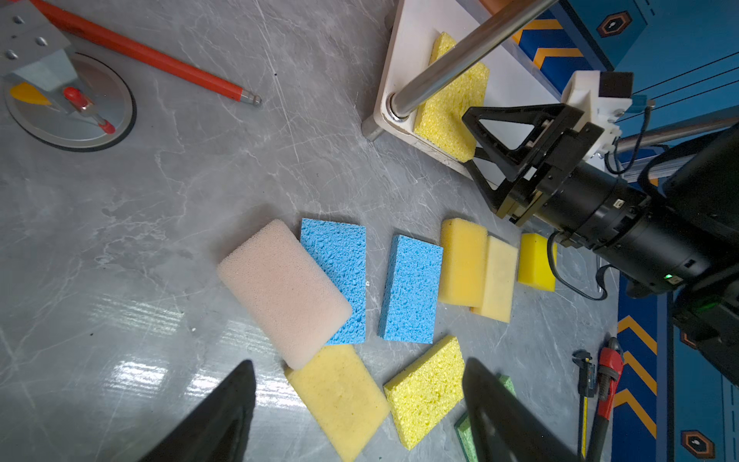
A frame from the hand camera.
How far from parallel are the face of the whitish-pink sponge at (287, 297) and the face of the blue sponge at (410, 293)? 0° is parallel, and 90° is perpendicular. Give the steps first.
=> Normal (right, down, forward): [0.28, -0.26, -0.93]
Other normal: [0.49, -0.07, -0.87]
Result: 17°
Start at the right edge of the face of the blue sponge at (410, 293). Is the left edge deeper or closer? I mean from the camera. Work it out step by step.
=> Normal (right, down, forward): [0.49, -0.07, -0.87]
Result: Closer
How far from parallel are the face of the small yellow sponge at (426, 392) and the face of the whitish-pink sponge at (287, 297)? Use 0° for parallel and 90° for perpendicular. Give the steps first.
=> Normal (right, down, forward): [0.50, -0.07, -0.86]
Other normal: [0.28, -0.26, -0.93]
Result: 17°
